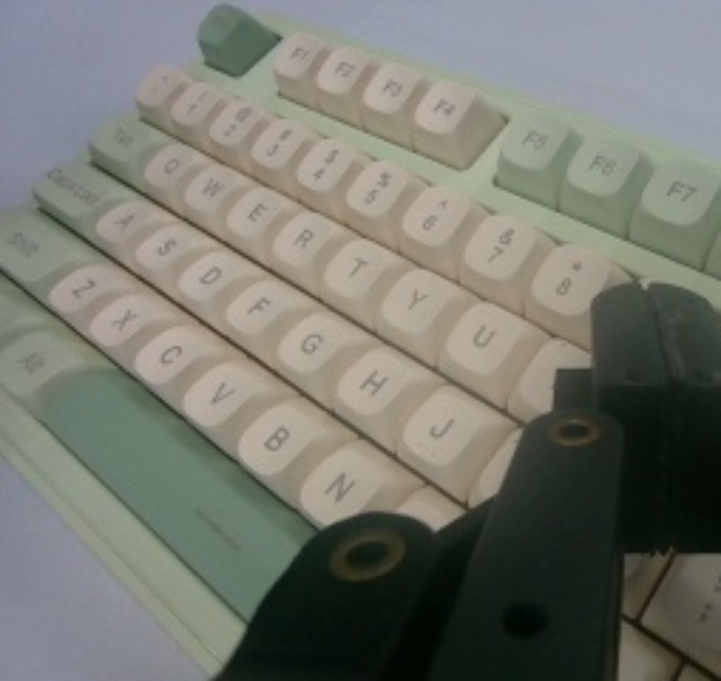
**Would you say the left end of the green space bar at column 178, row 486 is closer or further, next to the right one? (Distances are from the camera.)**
Further

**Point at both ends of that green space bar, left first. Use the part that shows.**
column 62, row 378 and column 281, row 584

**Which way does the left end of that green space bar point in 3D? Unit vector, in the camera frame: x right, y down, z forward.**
(-0.62, -0.42, 0.67)

